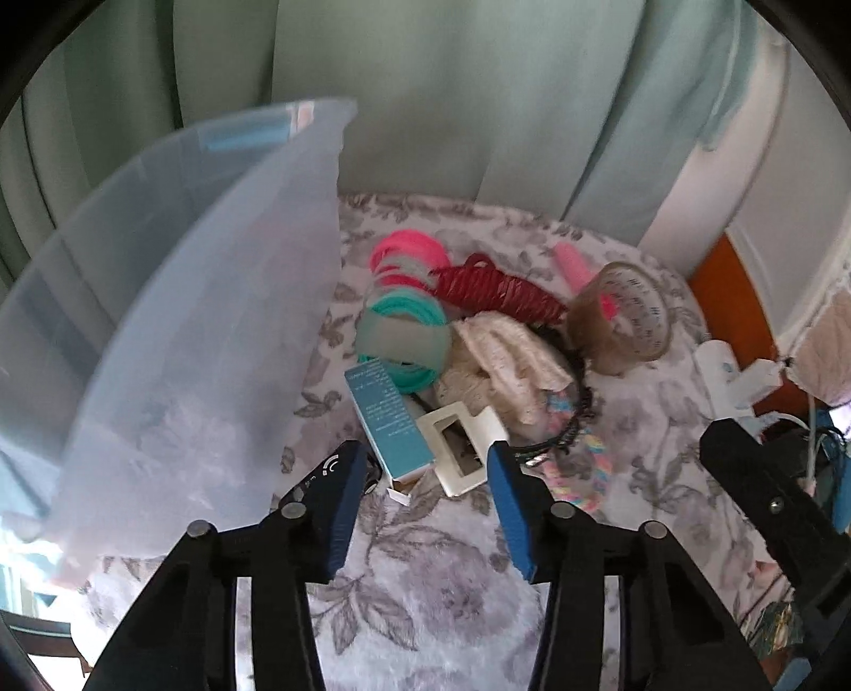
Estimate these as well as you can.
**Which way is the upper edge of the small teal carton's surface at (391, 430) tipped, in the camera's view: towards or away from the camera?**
Away.

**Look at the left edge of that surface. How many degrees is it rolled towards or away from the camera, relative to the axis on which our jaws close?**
Towards by 5°.

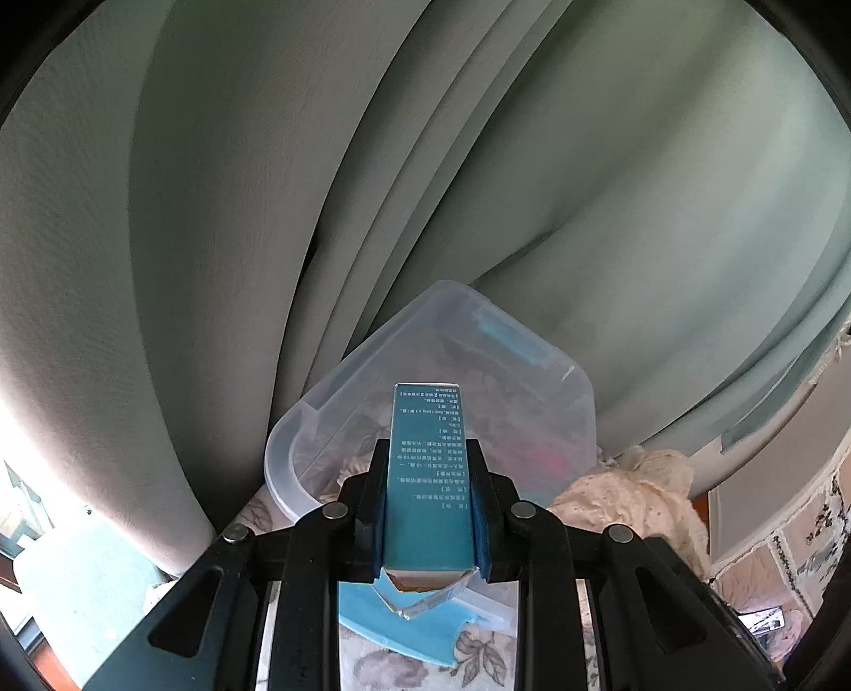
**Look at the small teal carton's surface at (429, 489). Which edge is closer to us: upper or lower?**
Lower.

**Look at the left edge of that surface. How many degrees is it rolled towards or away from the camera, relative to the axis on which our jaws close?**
Away by 1°.

